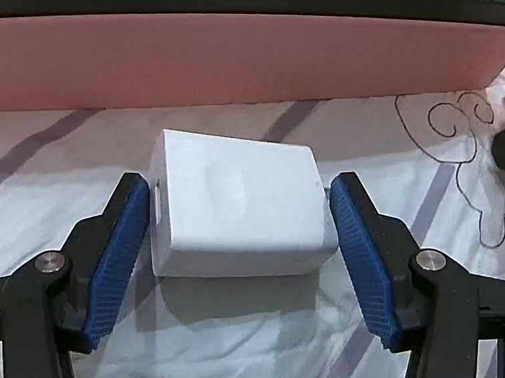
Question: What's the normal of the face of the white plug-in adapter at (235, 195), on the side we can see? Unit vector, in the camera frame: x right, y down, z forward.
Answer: (0.30, -0.44, -0.85)

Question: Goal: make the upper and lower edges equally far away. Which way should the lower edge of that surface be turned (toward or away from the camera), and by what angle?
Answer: Turn it away from the camera by 26 degrees.

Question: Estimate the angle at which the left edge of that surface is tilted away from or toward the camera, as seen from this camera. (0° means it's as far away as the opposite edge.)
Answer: Toward the camera by 17 degrees.

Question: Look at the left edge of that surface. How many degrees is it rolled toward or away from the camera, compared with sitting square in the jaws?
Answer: Toward the camera by 15 degrees.

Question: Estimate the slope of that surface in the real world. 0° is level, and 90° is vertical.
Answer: 5 degrees.

